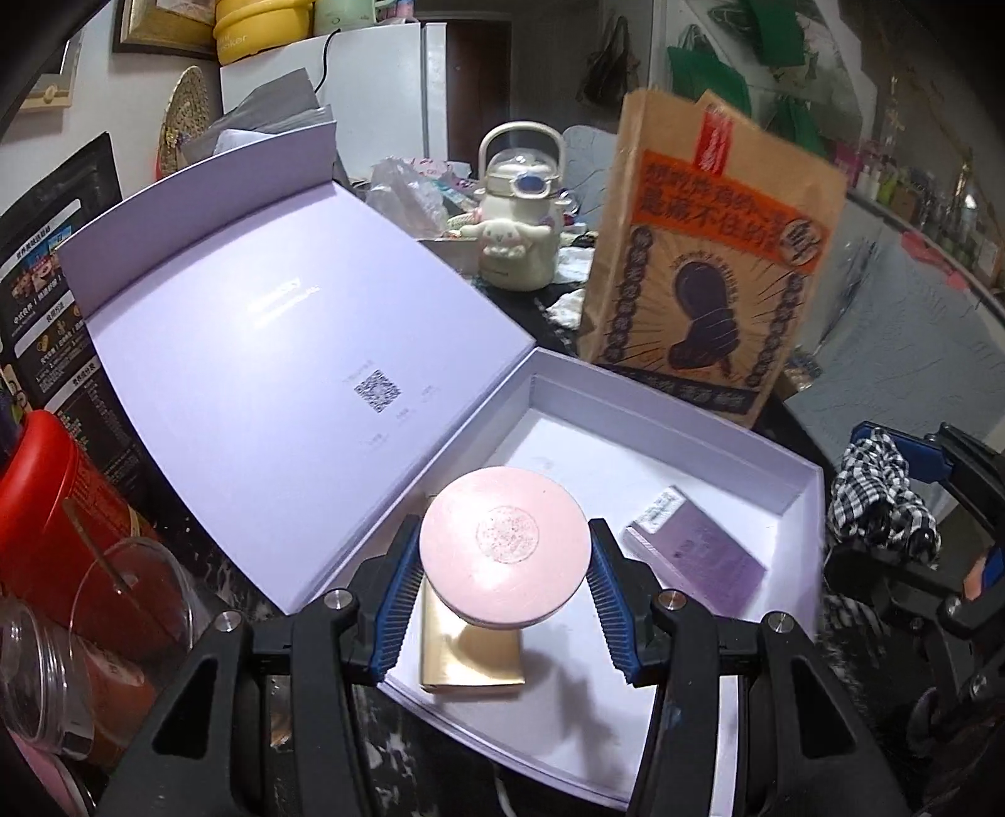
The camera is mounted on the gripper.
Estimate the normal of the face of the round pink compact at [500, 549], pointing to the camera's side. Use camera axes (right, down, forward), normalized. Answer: (0.00, -0.64, -0.77)
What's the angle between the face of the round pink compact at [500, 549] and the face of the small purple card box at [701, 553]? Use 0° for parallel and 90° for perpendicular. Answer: 5°
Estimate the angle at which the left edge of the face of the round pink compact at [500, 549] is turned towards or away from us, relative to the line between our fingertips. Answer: 1° away
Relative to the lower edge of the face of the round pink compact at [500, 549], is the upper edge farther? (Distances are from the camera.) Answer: yes
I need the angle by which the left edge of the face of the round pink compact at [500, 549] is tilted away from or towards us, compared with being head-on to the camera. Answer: 0°
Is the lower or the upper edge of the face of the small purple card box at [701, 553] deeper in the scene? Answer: upper
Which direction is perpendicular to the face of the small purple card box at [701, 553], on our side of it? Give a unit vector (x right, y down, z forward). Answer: (0.01, -0.70, -0.71)
